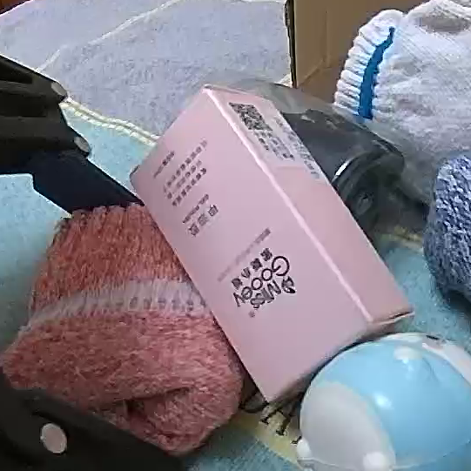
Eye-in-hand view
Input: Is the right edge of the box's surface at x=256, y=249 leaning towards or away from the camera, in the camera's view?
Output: Towards
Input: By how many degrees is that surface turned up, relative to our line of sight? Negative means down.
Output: -2
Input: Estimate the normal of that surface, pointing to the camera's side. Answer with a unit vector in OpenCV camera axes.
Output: x=-0.62, y=0.01, z=-0.79
